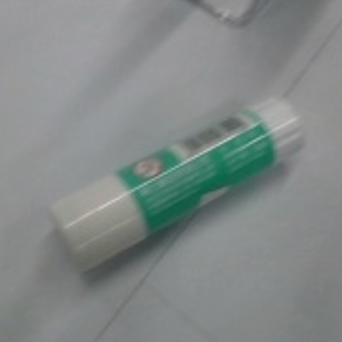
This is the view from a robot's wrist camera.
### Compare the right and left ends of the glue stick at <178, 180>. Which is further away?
The right end

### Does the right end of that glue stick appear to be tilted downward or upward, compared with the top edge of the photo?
Upward

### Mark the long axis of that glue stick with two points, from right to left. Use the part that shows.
<296, 113> and <65, 243>

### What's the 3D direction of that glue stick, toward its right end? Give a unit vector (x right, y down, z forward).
[0.82, -0.46, 0.33]

